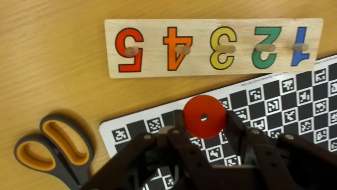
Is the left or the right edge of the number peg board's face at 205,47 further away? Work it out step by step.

Normal (right, down, forward): [0.11, 0.28, -0.95]
Result: The right edge

